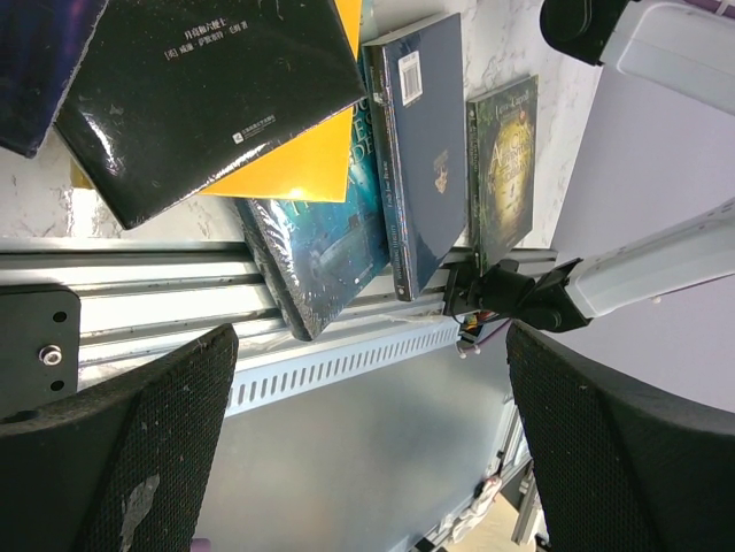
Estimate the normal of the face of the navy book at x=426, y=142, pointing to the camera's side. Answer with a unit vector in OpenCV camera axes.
x=0.86, y=0.17, z=-0.48

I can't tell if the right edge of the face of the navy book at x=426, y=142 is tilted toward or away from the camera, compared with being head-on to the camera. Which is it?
Away

